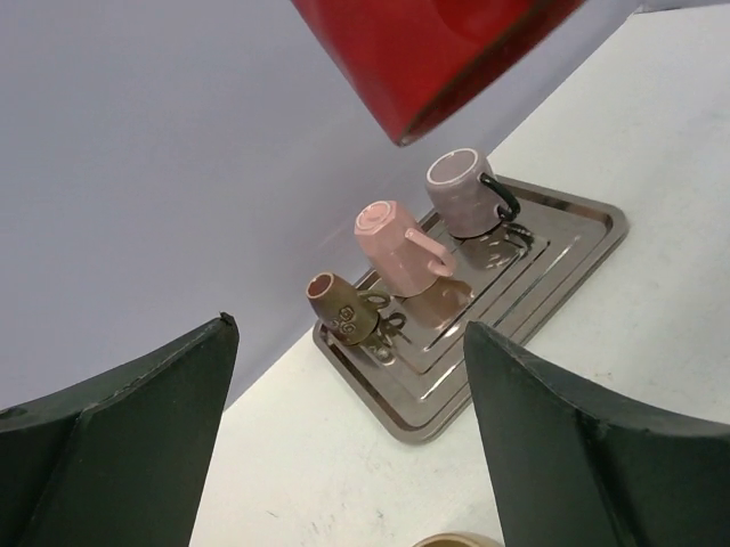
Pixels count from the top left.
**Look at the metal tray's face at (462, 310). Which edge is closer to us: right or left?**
Right

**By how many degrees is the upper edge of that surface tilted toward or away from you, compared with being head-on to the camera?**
39 degrees away

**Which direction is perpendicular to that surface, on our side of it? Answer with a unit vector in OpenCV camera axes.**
x=-0.49, y=-0.65, z=-0.59

